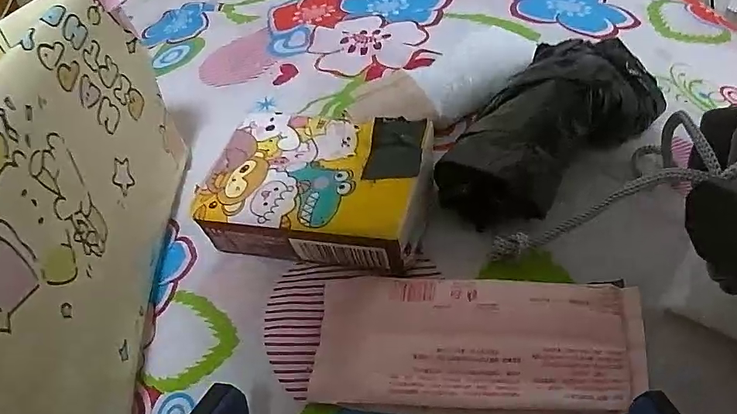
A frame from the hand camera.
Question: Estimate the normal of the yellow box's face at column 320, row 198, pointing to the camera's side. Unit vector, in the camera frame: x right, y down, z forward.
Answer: x=-0.19, y=-0.64, z=-0.74

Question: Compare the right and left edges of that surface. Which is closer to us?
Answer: right

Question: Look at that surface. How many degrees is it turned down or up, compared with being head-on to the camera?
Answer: 43 deg up

